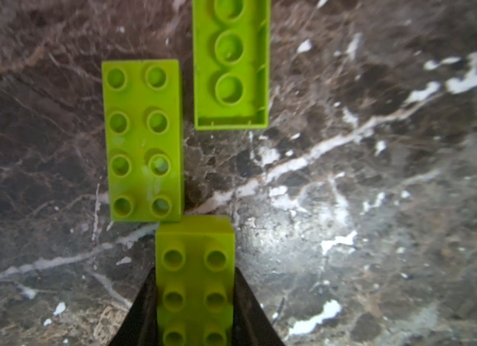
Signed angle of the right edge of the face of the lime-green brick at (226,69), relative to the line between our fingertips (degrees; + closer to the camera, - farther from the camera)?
3
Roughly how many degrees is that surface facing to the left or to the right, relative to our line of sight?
right by 6°
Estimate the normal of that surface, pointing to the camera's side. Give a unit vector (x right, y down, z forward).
(0.17, 0.16, -0.97)
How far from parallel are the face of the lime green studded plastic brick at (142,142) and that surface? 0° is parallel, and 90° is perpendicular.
2°
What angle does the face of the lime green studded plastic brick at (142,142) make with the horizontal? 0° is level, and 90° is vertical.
2°
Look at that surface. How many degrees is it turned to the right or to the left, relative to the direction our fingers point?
left by 1°
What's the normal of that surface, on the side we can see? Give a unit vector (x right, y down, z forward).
(0.21, 0.13, -0.97)
